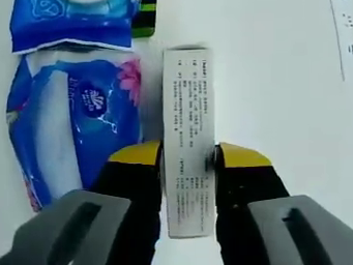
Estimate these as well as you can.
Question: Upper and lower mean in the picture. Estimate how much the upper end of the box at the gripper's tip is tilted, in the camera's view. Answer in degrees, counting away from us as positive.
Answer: 5

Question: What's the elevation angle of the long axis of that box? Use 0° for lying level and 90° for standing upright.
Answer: 16°

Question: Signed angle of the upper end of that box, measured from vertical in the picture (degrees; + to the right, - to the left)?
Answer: -1

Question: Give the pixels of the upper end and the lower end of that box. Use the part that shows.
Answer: (187, 48) and (191, 237)

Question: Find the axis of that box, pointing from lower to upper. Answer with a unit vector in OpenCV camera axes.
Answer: x=0.00, y=-0.99, z=0.13

